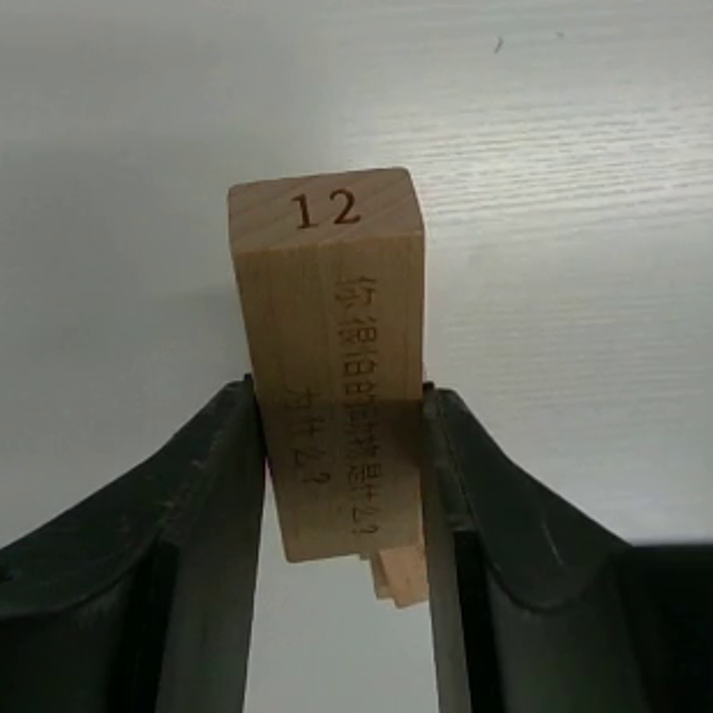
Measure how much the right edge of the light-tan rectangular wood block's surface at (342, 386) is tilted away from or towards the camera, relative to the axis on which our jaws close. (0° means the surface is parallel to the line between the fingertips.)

away from the camera by 5 degrees

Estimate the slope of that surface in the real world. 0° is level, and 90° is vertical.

31 degrees

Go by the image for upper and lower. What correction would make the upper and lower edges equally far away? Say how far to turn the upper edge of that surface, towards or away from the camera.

turn it away from the camera by 46 degrees

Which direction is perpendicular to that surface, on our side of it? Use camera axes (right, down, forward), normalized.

x=0.08, y=0.69, z=-0.72

